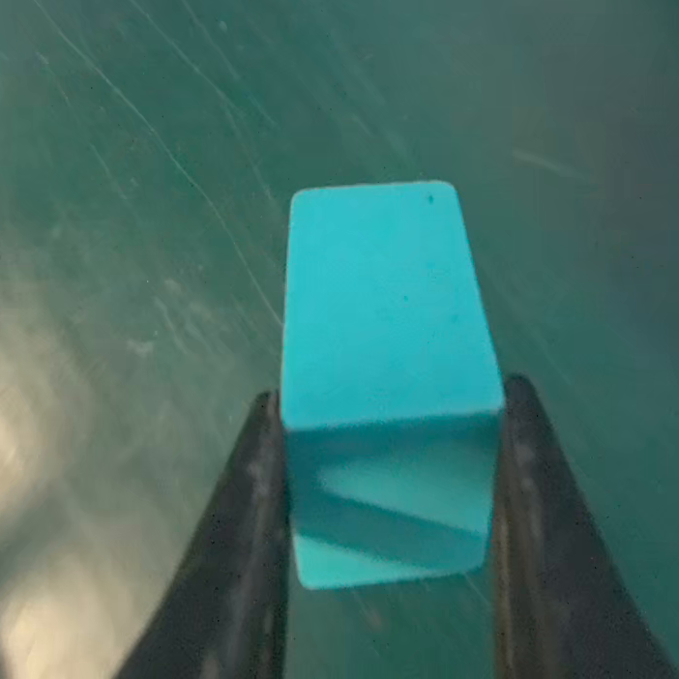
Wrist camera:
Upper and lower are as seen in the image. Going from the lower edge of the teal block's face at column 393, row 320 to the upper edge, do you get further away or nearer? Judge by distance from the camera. further away
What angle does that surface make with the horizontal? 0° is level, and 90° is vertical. 43 degrees
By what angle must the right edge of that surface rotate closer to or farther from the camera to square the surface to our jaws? turn it farther from the camera by 4 degrees
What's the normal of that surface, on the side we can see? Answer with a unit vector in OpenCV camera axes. (-0.09, -0.58, -0.81)
